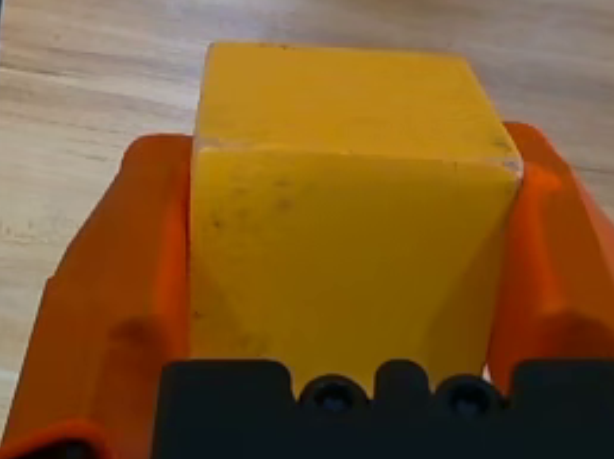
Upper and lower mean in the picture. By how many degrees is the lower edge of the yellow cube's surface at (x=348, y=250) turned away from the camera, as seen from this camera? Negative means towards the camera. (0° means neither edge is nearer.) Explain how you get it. Normal (right, down, forward): x=0.03, y=0.53, z=-0.84
Result: 34
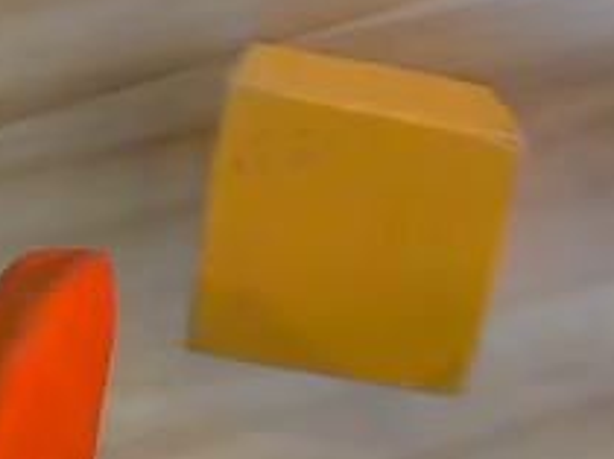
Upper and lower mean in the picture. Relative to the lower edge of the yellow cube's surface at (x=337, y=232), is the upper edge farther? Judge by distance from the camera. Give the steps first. Normal (right, down, forward): x=-0.06, y=0.31, z=-0.95
Result: No
